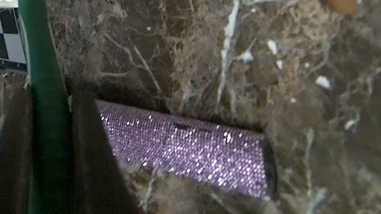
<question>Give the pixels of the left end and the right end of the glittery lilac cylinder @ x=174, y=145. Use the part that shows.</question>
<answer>x=94, y=123 and x=272, y=172</answer>
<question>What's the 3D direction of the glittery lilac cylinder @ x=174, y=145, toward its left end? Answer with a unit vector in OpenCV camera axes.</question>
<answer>(-0.91, -0.07, 0.42)</answer>
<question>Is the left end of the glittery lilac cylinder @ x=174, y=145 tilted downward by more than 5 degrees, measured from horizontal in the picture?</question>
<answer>no</answer>
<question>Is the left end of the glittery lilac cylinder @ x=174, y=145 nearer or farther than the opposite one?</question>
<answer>farther</answer>
